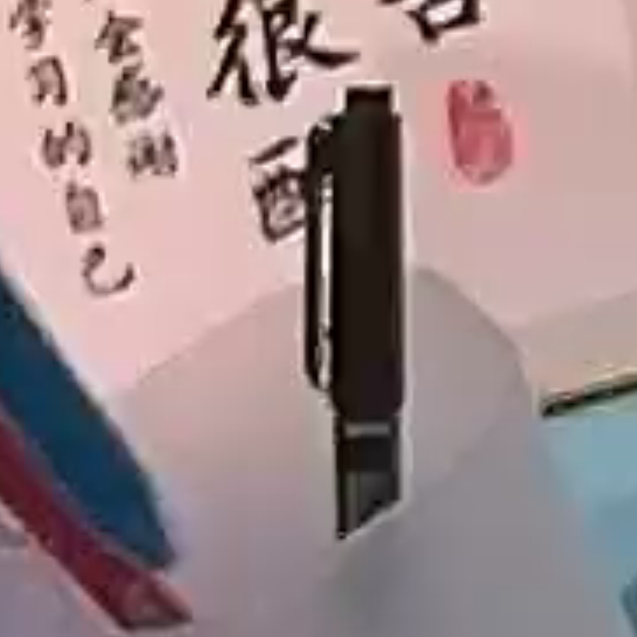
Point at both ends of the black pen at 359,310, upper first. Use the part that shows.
353,86 and 372,534
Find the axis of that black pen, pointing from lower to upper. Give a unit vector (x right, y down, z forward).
x=-0.06, y=-0.99, z=-0.11
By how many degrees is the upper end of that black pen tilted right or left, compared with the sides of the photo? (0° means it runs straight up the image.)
left by 2 degrees
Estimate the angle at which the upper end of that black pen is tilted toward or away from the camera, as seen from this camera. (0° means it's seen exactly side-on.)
toward the camera by 6 degrees
